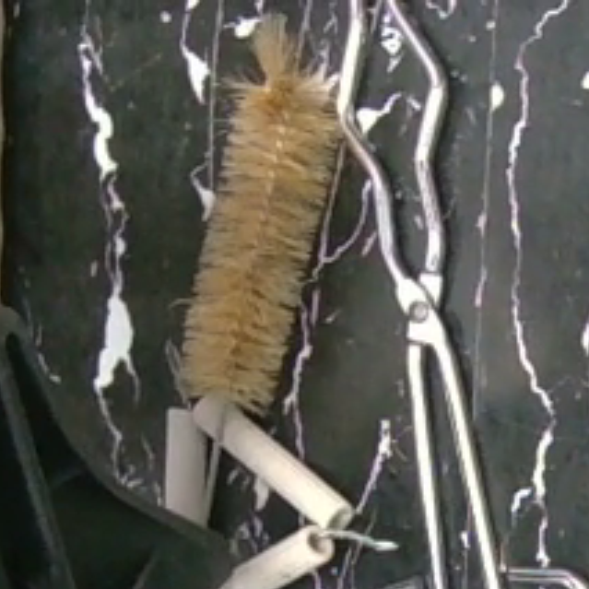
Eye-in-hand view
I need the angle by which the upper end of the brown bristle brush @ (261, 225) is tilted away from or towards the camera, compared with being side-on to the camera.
Towards by 3 degrees.
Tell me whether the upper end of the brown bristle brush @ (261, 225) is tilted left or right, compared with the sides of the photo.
Right.
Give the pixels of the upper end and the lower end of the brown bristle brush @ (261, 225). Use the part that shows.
(309, 33) and (216, 406)
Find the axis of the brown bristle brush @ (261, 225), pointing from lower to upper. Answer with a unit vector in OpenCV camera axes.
(0.28, -0.95, -0.09)
